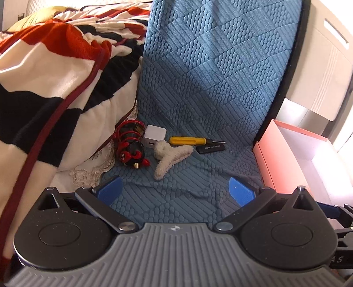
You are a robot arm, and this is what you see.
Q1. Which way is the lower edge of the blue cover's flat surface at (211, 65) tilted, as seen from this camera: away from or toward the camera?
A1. away

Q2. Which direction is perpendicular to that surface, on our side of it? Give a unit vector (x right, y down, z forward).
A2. (-0.11, 0.58, -0.81)

